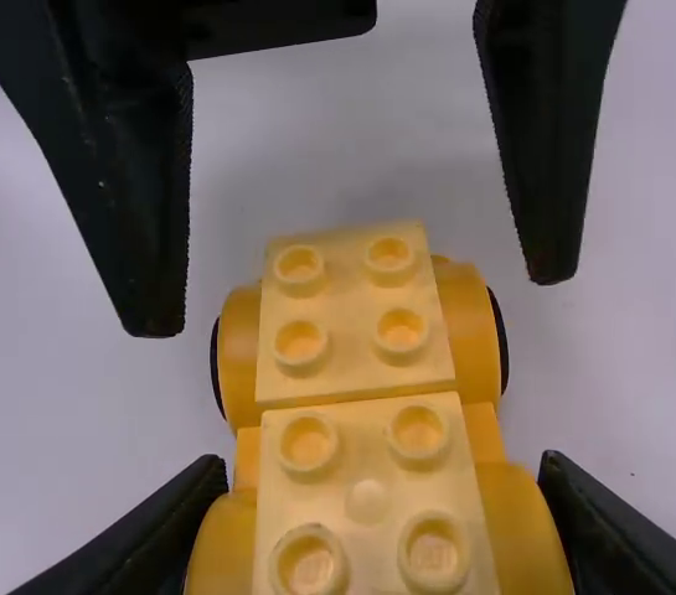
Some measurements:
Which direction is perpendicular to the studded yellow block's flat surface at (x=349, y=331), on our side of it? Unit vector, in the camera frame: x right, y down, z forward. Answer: (-0.12, -0.56, -0.82)
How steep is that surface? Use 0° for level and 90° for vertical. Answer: 4°
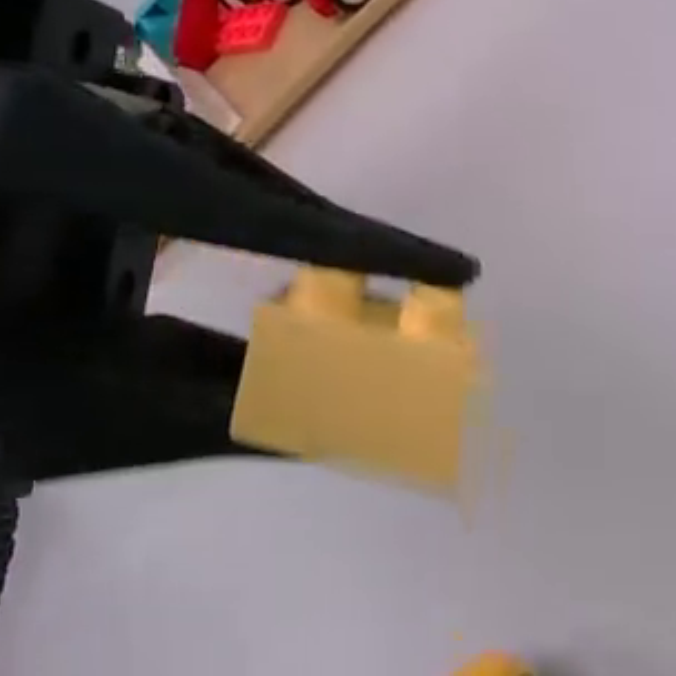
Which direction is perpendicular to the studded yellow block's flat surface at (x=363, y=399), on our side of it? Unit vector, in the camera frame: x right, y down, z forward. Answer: (-0.09, 0.24, -0.97)
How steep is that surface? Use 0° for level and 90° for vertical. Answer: 54°
